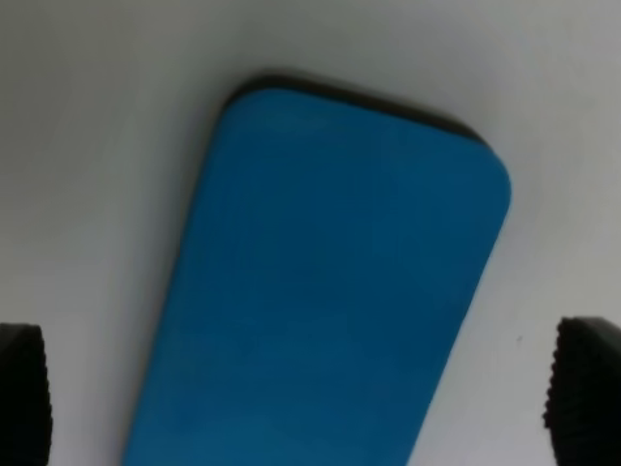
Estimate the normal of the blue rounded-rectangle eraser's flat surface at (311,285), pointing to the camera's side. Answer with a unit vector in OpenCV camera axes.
(0.03, 0.41, -0.91)
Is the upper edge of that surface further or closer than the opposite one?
Closer
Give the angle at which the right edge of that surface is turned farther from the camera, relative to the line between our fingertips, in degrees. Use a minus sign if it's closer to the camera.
-1
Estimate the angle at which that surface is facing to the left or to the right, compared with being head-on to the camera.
To the right by 2°
